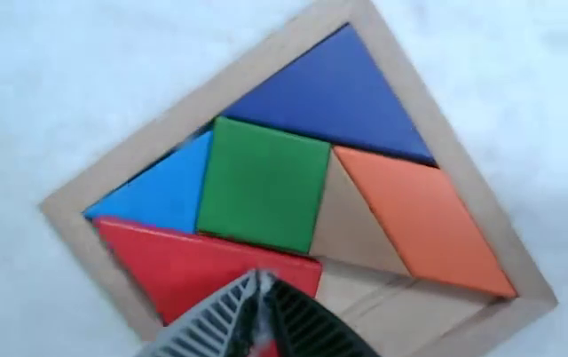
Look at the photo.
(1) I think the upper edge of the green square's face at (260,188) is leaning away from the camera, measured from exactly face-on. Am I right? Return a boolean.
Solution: False
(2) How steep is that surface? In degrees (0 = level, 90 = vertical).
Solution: 2°.
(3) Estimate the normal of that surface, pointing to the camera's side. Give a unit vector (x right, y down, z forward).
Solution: x=0.03, y=0.14, z=-0.99
